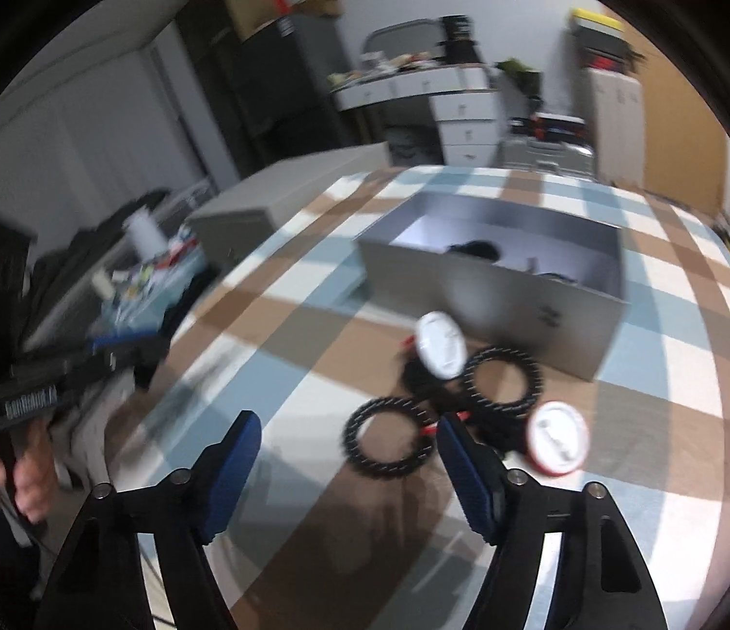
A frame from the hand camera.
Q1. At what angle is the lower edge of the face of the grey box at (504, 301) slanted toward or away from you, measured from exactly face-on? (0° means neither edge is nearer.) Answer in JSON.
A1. {"direction": "away", "degrees": 37}

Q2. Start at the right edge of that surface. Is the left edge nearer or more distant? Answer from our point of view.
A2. more distant

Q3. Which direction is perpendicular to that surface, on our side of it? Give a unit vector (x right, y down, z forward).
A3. (-0.61, 0.61, -0.51)

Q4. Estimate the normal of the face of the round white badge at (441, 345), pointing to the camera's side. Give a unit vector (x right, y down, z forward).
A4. (0.55, -0.42, -0.72)

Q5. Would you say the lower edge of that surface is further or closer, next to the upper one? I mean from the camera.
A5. closer

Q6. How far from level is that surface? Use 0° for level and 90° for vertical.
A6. 50 degrees

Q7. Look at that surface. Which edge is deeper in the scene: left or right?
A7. right

